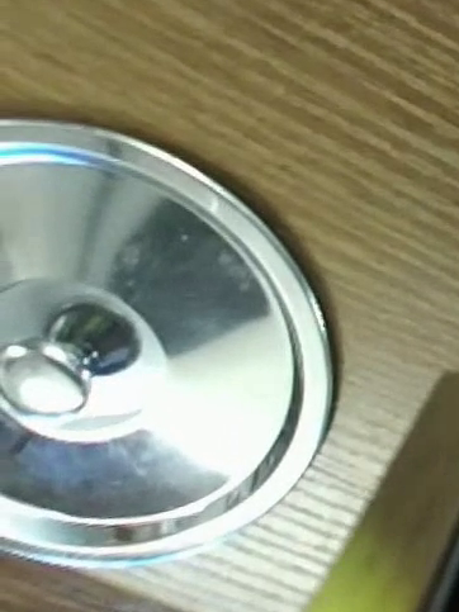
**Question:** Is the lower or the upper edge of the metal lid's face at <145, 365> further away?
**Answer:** lower

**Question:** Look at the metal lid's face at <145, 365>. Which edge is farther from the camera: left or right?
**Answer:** left

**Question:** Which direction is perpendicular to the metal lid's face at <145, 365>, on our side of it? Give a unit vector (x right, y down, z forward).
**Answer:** [-0.44, 0.37, -0.82]

